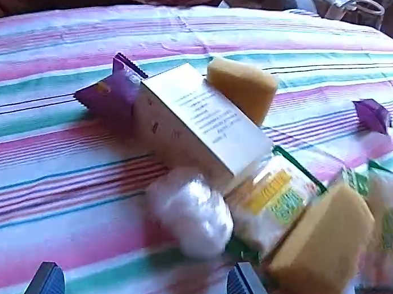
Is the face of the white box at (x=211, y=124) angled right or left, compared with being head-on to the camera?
right
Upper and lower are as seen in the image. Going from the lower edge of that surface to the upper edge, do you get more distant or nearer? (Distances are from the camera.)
more distant
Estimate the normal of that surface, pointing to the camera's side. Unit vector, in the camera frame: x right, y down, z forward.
[0.32, -0.59, -0.74]
